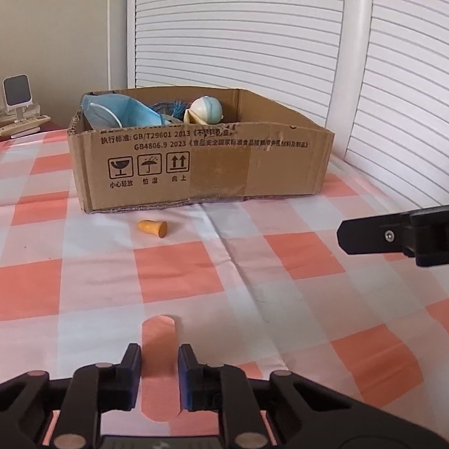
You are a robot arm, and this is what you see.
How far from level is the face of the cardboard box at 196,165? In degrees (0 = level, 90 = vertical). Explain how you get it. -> Normal (right, down, forward): x=0.34, y=0.57, z=-0.75
Up: x=0.13, y=-0.82, z=-0.56
Result: 90 degrees
